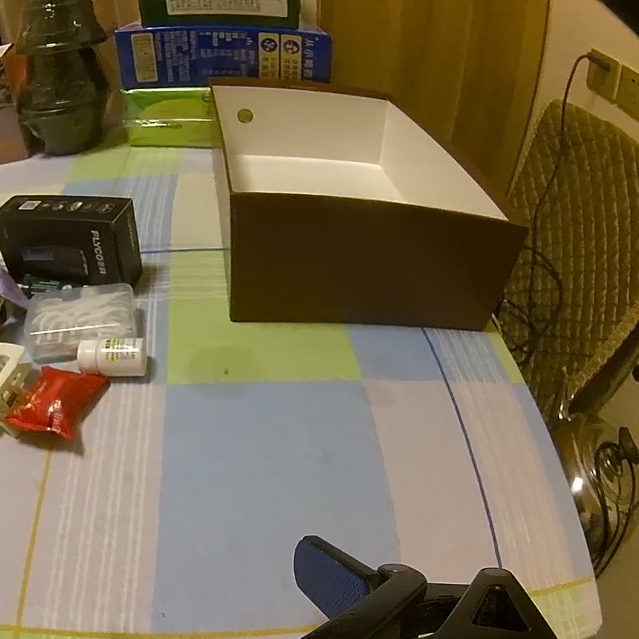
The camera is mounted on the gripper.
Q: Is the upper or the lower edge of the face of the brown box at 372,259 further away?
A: The lower edge
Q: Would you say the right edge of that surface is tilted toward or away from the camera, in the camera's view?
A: Away from the camera
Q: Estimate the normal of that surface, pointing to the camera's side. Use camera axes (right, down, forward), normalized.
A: x=0.19, y=0.67, z=-0.71
